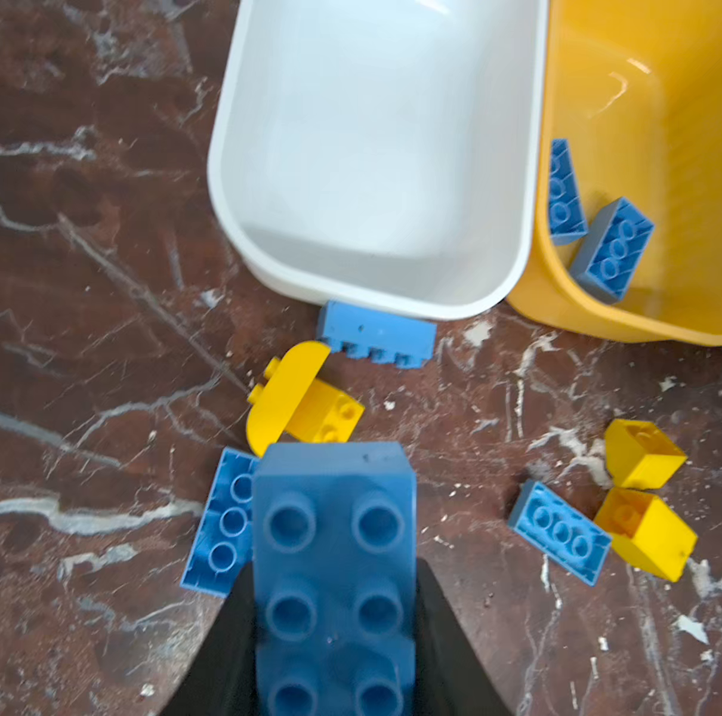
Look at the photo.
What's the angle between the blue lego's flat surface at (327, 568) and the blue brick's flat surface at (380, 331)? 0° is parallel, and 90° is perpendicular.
14°
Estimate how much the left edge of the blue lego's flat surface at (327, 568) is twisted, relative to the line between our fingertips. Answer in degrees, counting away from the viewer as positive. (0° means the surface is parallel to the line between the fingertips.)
3
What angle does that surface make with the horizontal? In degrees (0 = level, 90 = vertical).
18°
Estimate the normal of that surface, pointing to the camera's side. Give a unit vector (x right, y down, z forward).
x=0.02, y=0.06, z=-1.00
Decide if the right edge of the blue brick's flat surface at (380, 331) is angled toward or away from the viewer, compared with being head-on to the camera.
away
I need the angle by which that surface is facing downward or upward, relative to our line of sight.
up by 4°
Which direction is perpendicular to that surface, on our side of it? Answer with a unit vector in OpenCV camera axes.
x=0.25, y=-0.01, z=-0.97
